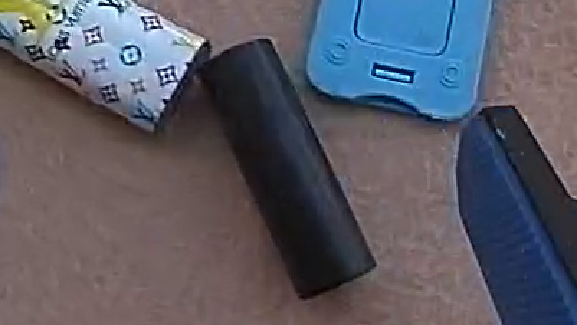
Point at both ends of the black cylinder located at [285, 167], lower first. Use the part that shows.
[340, 285] and [230, 48]
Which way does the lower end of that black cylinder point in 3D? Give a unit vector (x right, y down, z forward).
[0.42, 0.90, -0.11]
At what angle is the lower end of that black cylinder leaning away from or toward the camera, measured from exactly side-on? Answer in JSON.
{"direction": "toward", "degrees": 7}
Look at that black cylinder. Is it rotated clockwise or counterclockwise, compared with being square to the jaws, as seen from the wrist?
counterclockwise
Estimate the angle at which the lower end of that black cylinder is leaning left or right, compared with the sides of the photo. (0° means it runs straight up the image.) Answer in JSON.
{"direction": "right", "degrees": 25}
